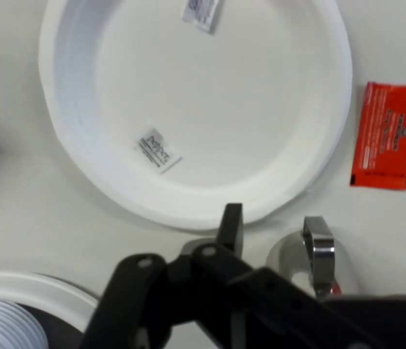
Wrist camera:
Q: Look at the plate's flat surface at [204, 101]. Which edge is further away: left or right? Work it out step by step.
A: Normal (right, down, forward): x=-0.17, y=0.28, z=-0.94
Result: left
